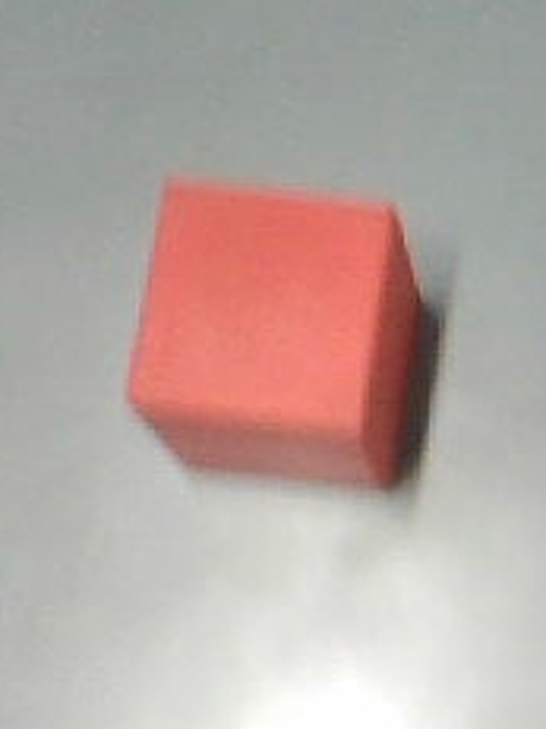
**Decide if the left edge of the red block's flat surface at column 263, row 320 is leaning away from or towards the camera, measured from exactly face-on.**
away

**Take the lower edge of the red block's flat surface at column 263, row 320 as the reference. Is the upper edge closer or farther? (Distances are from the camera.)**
farther

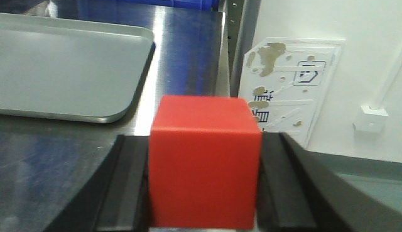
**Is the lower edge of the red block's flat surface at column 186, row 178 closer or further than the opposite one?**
further

